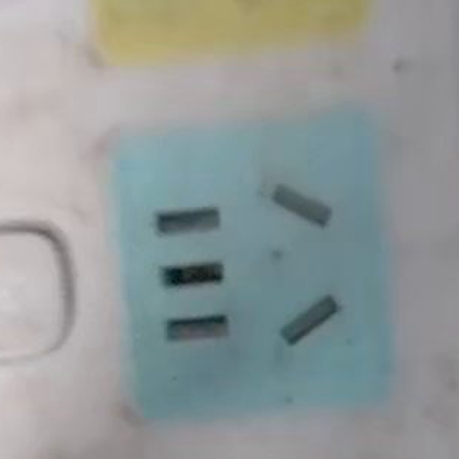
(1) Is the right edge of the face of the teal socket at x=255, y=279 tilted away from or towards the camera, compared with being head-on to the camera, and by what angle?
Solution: towards by 4°
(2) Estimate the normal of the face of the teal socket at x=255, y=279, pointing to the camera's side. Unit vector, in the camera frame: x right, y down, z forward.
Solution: x=-0.09, y=-0.01, z=-1.00
